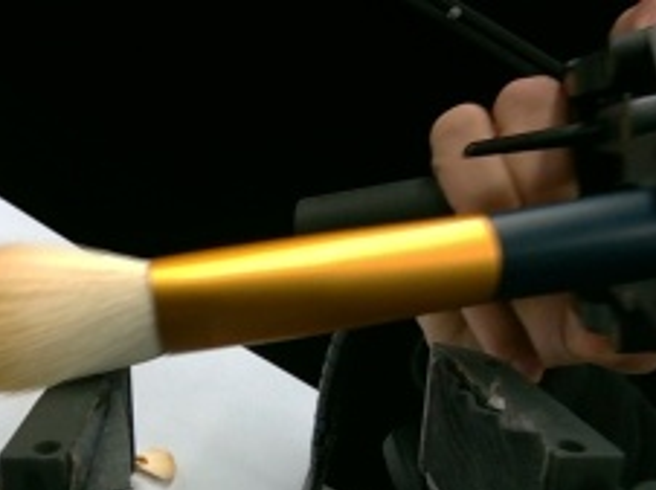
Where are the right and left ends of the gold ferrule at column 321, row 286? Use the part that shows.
column 499, row 258 and column 155, row 313
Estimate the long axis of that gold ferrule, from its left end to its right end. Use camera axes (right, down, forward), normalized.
[0.99, -0.15, 0.07]
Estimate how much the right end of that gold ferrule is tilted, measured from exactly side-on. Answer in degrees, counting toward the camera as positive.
-3
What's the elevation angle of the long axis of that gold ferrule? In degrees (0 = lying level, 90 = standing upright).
37°
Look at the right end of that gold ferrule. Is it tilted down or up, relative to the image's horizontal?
Up
